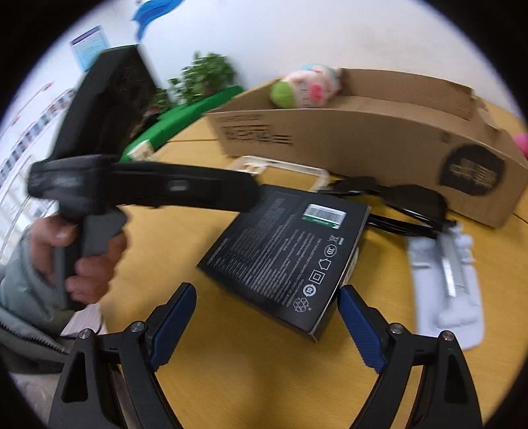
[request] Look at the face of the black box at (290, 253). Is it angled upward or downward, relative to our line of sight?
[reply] Upward
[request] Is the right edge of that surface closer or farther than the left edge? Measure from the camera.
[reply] Closer
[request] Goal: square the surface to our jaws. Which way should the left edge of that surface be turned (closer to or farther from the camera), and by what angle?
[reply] Turn it closer to the camera by 19°
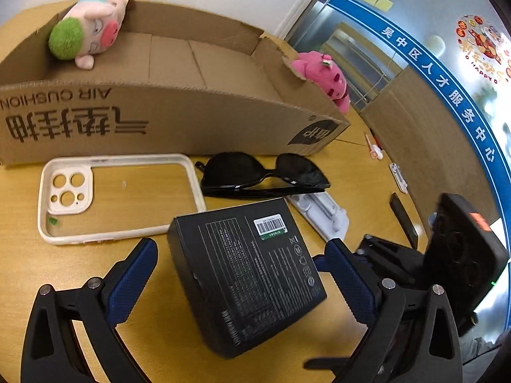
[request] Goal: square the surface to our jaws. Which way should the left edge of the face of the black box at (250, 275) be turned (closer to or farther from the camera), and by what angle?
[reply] Turn it farther from the camera by 26°
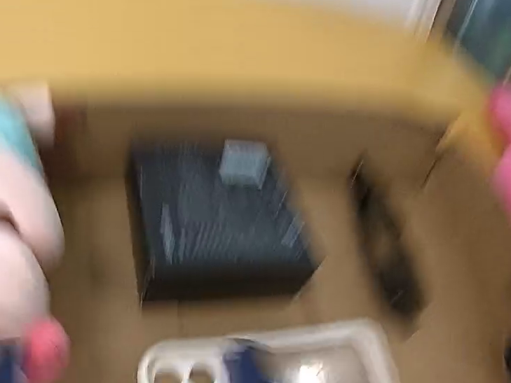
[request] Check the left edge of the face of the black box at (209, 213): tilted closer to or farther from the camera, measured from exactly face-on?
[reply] Closer to the camera
